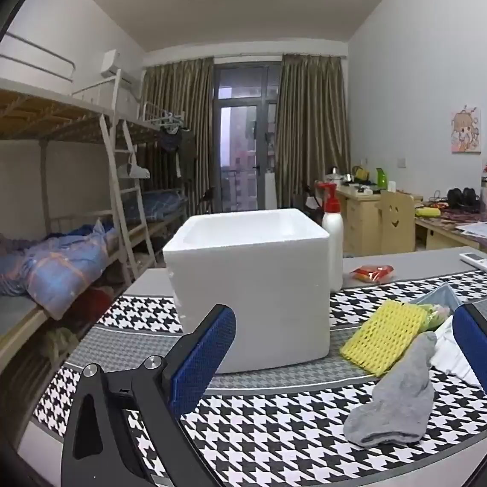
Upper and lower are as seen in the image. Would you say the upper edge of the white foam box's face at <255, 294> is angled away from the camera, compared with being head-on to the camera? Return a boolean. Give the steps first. Normal (right, down, forward): [0.02, 0.28, -0.96]
Result: false
